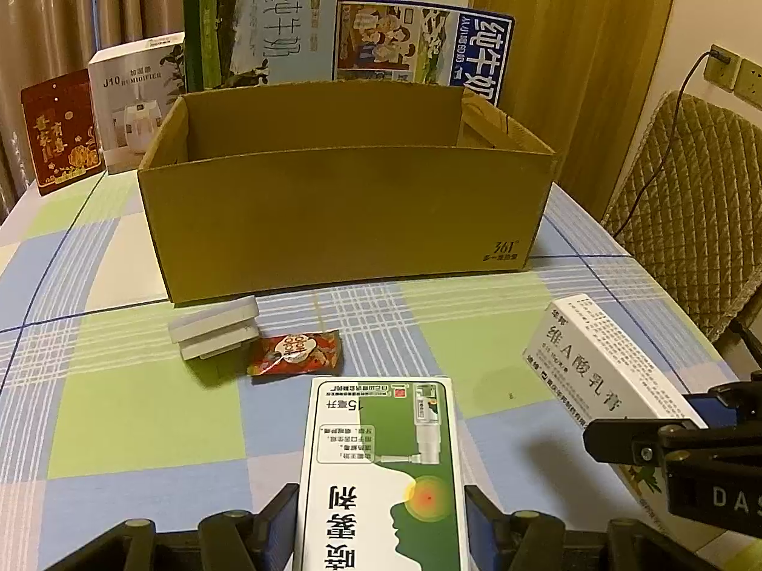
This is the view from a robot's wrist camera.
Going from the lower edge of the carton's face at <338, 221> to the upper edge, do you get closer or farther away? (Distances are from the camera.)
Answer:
closer
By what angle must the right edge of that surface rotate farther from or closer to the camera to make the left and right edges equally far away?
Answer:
turn it 11 degrees closer to the camera
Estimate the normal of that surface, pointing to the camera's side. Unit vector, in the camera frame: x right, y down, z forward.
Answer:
x=0.23, y=0.64, z=-0.73
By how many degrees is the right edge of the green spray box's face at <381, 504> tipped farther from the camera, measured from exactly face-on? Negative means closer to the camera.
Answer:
0
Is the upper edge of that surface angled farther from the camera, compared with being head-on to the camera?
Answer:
yes
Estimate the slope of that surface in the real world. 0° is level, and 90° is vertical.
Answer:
5 degrees
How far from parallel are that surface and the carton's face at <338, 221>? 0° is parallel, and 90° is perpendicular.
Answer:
88 degrees
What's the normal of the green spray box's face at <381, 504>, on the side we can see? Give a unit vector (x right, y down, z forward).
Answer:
x=-0.01, y=-0.78, z=-0.62
